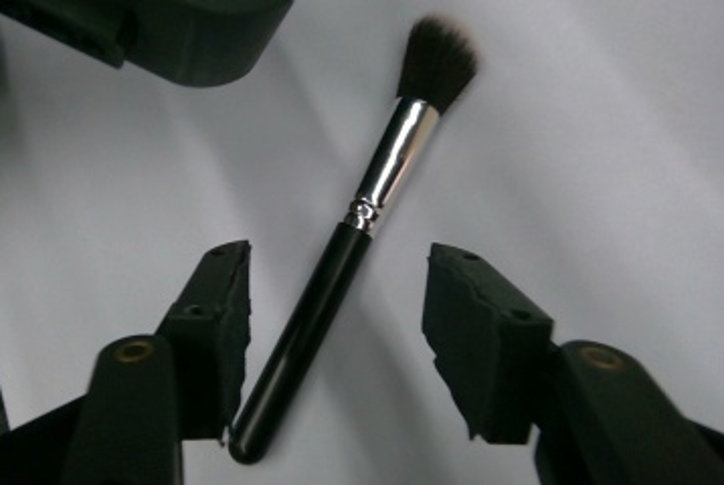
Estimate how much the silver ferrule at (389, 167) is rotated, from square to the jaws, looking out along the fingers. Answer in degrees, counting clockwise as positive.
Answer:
30
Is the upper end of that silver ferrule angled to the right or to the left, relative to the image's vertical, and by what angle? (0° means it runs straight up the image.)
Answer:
27° to the right
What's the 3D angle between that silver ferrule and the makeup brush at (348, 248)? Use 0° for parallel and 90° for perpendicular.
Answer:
1°
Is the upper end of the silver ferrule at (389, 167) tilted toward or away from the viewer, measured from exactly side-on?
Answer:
away from the viewer
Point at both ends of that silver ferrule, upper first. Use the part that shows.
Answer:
(422, 101) and (358, 229)
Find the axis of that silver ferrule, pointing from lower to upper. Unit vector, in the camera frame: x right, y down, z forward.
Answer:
[0.43, -0.88, 0.22]
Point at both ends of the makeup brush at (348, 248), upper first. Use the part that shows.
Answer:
(461, 26) and (239, 461)
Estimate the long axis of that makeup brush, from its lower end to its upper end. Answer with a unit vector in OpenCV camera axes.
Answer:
[0.43, -0.87, 0.23]
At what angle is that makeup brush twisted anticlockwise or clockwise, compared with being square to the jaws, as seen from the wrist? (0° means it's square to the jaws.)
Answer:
31° clockwise
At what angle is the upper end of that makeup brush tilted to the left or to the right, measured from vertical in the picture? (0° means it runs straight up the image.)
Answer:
27° to the right
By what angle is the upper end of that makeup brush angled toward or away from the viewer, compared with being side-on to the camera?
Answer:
16° away from the viewer
